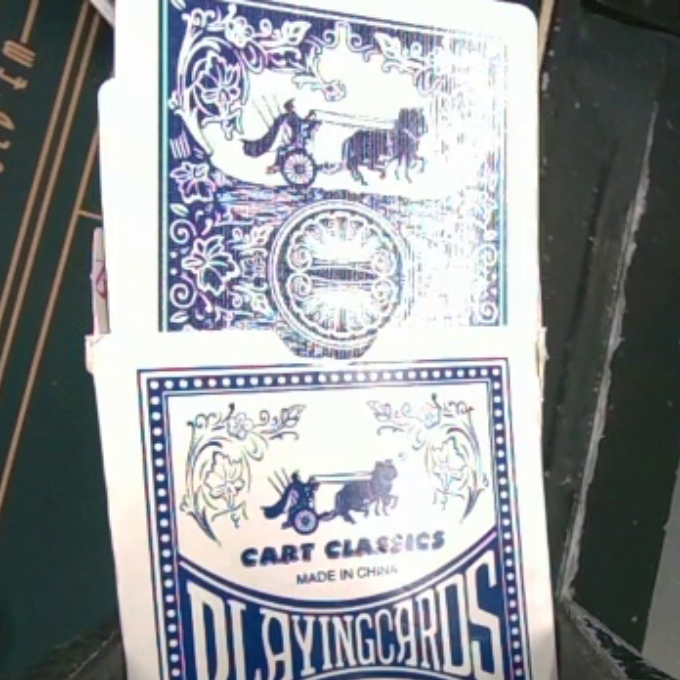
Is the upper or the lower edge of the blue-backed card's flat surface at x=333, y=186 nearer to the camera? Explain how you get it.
Normal (right, down, forward): x=0.17, y=-0.19, z=-0.97
Result: lower
